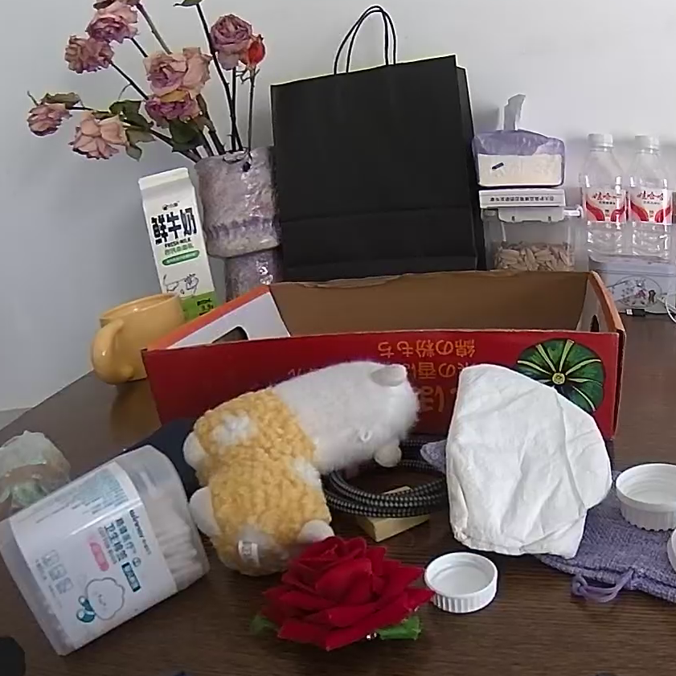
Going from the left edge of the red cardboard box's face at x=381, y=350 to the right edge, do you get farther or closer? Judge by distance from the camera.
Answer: Closer.
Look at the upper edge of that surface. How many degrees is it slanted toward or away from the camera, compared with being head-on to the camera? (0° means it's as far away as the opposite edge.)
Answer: Toward the camera by 20°.
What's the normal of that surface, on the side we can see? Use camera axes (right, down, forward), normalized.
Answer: (-0.30, 0.32, -0.90)
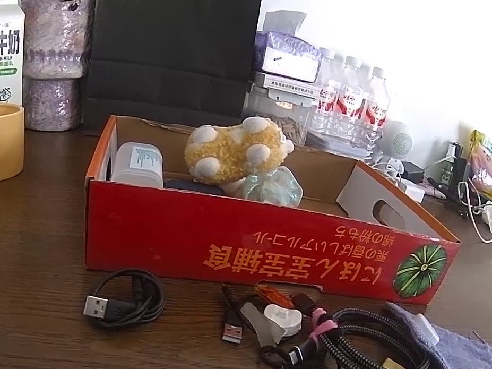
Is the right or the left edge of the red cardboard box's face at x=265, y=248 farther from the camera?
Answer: The right edge.
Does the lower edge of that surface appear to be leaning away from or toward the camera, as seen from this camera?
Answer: Away from the camera.
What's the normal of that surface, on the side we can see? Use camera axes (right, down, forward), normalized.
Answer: (0.21, 0.41, -0.89)
